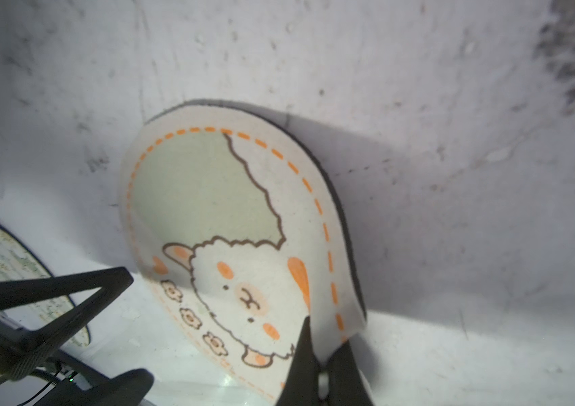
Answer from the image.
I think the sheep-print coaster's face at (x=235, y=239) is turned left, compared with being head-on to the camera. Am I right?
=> Yep.
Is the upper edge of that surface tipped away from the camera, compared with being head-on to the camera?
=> Nope.
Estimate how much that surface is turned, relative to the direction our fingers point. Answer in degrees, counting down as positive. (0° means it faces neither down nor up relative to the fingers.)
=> -1
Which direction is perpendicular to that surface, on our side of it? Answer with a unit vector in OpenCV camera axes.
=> [-0.48, 0.41, -0.78]
